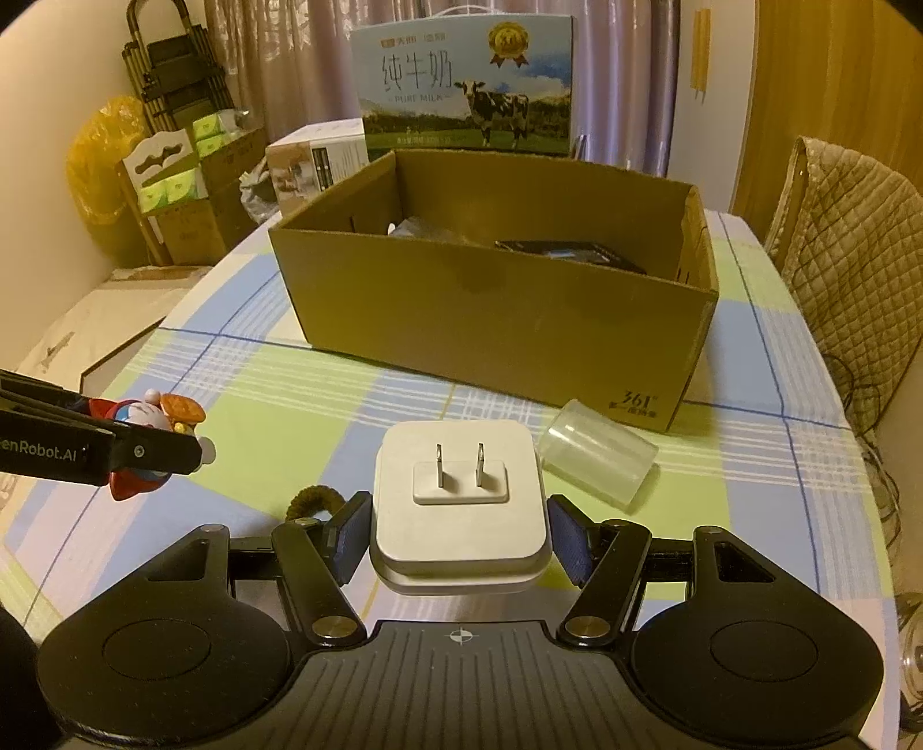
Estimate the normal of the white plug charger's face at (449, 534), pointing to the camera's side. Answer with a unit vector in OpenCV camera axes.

(0.00, -0.76, -0.65)

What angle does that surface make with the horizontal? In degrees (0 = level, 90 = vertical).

6°

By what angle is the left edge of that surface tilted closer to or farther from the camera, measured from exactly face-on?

1° farther

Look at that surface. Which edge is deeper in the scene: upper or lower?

upper

